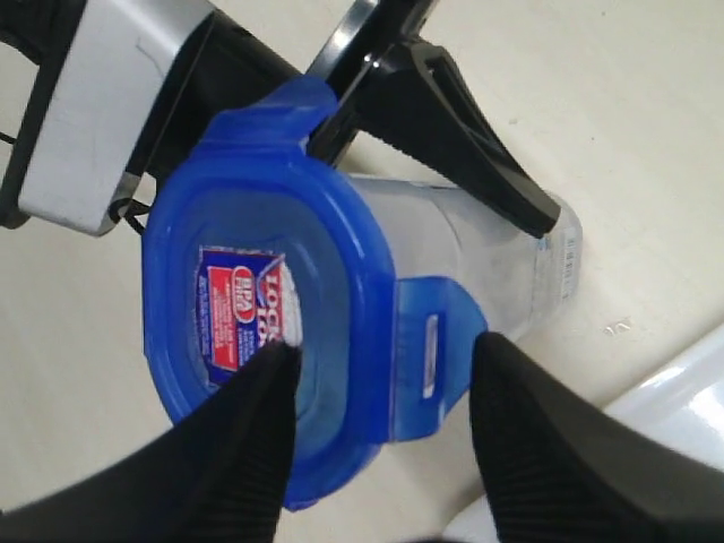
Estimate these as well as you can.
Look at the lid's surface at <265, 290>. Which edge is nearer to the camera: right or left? Right
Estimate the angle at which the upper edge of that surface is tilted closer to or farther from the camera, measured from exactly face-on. 10° closer
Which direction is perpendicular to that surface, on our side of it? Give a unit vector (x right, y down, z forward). x=-0.48, y=0.11, z=-0.87
